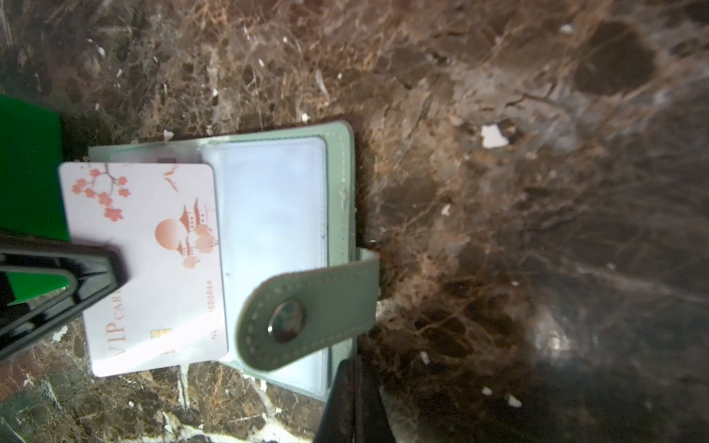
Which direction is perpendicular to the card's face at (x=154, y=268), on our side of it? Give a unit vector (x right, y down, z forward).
(0.23, 0.12, -0.97)
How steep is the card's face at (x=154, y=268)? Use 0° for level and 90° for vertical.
34°
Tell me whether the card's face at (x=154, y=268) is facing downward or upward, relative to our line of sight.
Down
